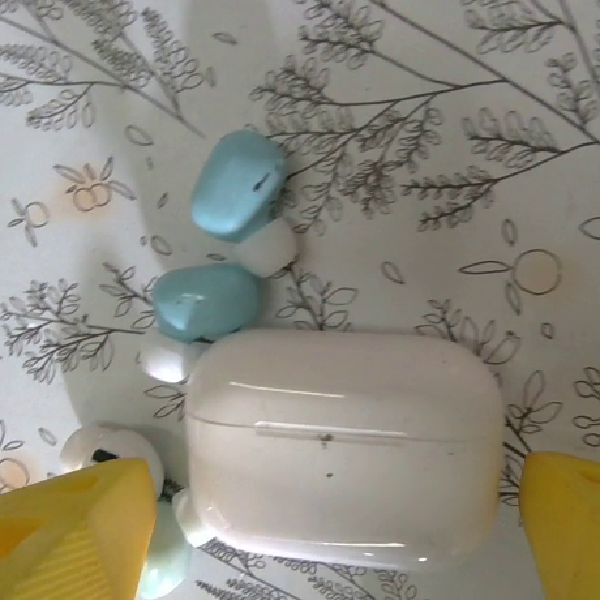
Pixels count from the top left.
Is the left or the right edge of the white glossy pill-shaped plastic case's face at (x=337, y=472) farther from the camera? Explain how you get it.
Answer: Normal (right, down, forward): x=-0.21, y=0.12, z=-0.97
Result: Left
